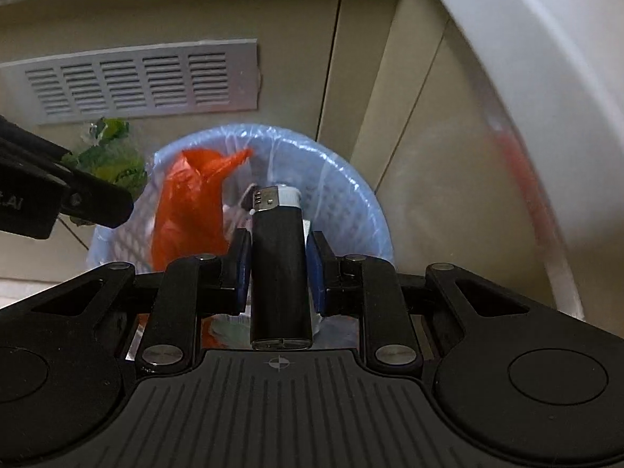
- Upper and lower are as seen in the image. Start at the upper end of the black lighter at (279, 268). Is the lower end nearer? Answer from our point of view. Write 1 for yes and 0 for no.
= 1
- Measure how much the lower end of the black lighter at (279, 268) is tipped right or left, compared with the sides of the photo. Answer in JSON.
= {"direction": "right", "degrees": 2}
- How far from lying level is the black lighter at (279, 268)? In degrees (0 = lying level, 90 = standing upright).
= 17 degrees
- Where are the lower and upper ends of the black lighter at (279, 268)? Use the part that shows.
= (282, 350) and (277, 185)
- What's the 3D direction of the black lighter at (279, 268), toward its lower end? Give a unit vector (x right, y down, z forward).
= x=0.09, y=0.76, z=-0.64
